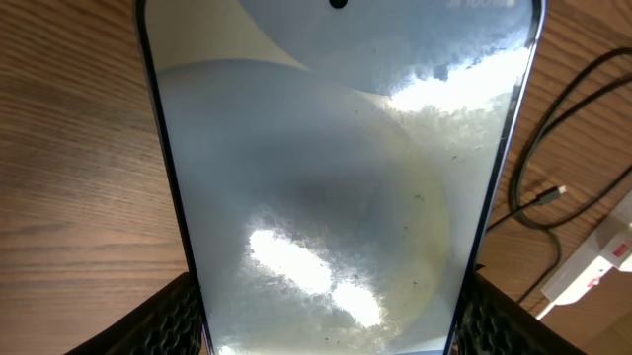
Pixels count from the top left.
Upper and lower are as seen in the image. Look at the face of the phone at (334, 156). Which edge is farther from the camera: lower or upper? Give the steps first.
Normal (right, down, forward): [0.02, 0.40, -0.92]
Result: Lower.
